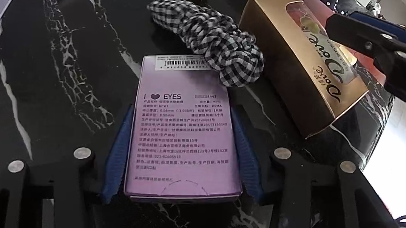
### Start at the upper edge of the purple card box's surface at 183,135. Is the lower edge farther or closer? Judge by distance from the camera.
closer

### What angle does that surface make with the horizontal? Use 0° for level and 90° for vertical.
13 deg

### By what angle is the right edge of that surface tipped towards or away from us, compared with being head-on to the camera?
away by 1 deg

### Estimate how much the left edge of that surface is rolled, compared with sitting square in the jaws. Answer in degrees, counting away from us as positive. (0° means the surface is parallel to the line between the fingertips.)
1

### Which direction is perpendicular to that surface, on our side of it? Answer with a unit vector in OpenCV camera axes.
(0.07, -0.53, -0.85)

